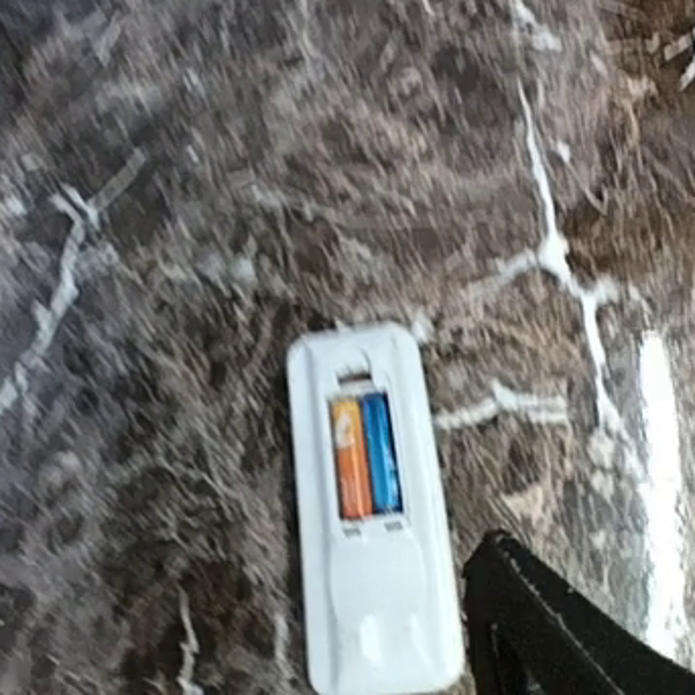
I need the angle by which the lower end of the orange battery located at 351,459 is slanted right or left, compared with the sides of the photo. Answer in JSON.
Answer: {"direction": "right", "degrees": 7}
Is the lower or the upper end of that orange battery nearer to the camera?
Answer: lower
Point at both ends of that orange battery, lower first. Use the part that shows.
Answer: 357,518 and 344,399
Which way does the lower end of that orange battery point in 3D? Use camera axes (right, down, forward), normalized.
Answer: [0.13, 0.89, -0.43]
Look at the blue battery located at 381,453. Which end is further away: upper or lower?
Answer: upper
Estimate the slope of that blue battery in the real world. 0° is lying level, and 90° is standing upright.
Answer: 1°
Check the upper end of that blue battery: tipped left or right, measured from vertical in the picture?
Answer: left
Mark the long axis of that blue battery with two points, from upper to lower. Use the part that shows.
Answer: 371,394 and 389,513
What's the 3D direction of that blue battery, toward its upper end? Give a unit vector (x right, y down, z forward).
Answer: [-0.15, -0.89, 0.43]
